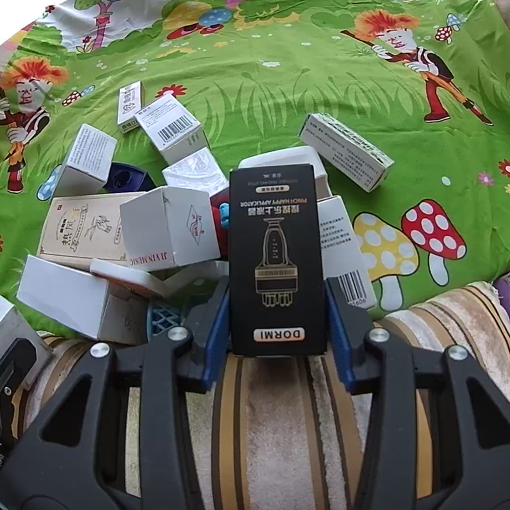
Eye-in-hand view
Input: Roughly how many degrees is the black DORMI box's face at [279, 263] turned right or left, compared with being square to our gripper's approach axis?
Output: 1° left
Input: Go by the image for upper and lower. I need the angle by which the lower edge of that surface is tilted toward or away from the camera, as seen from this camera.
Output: 8° toward
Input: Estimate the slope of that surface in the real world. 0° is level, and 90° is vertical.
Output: 8°
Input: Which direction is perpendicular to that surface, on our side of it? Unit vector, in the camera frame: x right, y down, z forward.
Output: [-0.10, -0.16, -0.98]
